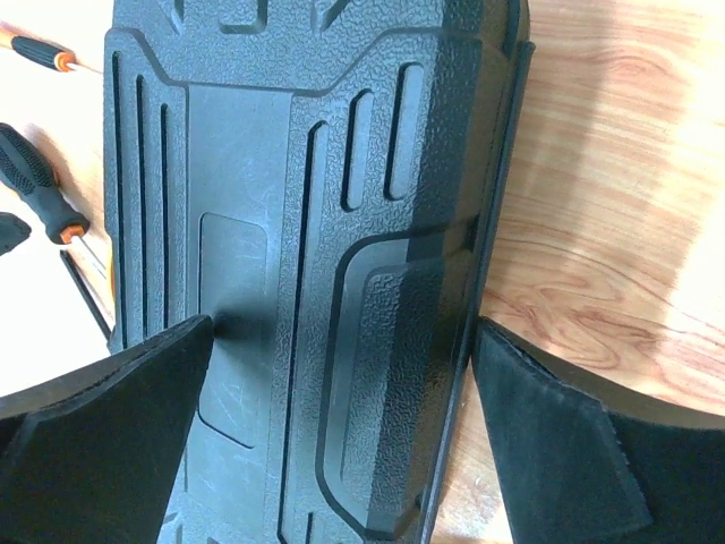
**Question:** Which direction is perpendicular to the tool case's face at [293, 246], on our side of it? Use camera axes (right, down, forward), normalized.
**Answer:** (-0.49, 0.21, -0.85)

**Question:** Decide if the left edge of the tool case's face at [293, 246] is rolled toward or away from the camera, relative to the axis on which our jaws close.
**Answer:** Away.

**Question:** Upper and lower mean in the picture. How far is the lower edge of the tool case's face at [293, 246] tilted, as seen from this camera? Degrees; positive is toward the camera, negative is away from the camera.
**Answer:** -12

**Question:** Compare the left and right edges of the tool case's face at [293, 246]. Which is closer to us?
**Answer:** Right.

